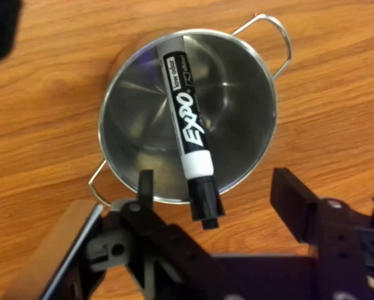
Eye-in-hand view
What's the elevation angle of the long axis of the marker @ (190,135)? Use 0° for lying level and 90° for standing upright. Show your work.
Ends: lower (211,228); upper (168,39)
Axis, upper to lower (right, down, forward): [0.21, 0.94, -0.25]
Up: [0.22, 0.41, -0.89]
Result: 41 deg
